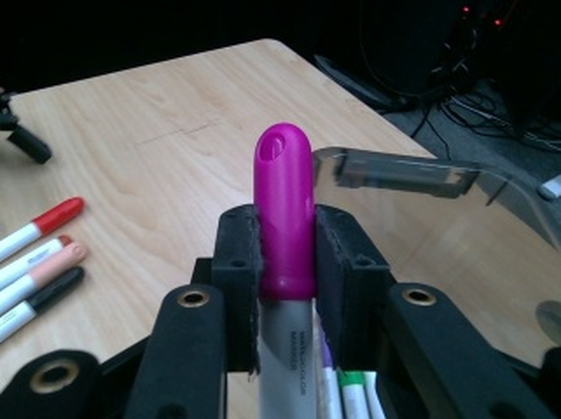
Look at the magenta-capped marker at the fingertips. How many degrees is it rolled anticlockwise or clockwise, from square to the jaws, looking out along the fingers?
0 degrees
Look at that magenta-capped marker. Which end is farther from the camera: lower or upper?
the upper end
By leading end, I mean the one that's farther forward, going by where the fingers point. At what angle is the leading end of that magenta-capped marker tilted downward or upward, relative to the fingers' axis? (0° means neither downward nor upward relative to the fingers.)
upward by 55 degrees
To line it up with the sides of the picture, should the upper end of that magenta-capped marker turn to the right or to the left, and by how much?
turn it to the right by 1 degree
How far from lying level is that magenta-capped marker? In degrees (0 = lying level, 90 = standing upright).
24 degrees
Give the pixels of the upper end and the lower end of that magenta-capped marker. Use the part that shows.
(x=285, y=122) and (x=289, y=299)
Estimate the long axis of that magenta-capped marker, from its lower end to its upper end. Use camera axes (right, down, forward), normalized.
x=-0.02, y=-0.96, z=0.29
